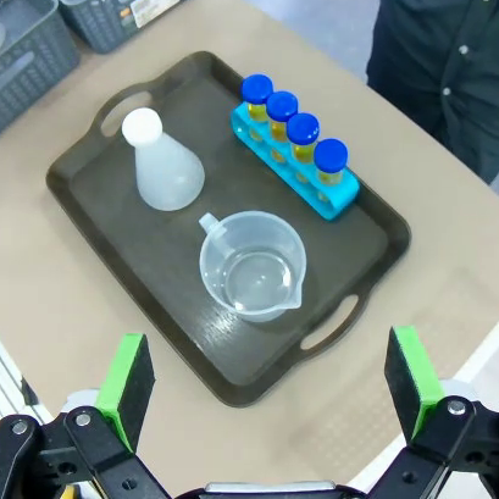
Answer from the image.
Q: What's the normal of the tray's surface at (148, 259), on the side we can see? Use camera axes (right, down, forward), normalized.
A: [-0.07, -0.26, -0.96]
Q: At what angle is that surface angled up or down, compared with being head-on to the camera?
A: Up by 15 deg.
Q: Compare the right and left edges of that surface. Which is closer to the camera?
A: The right edge.
